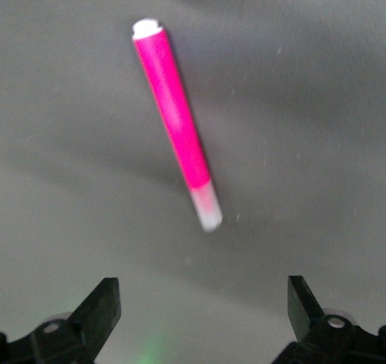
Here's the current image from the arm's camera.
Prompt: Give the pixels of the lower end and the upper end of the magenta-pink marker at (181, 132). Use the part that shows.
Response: (215, 230) and (143, 19)

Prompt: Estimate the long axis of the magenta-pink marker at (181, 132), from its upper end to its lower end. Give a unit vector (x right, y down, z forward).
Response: [0.28, 0.80, 0.53]

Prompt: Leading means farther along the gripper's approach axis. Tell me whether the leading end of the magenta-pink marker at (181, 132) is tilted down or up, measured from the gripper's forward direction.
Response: Down.

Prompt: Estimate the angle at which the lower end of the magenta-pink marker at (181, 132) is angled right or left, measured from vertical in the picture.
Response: 19° right.

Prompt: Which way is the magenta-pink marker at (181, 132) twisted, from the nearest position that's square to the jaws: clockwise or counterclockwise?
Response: Counterclockwise.

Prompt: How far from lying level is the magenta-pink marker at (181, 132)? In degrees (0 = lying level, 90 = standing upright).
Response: 2°.

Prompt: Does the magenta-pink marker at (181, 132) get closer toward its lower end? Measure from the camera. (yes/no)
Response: No.

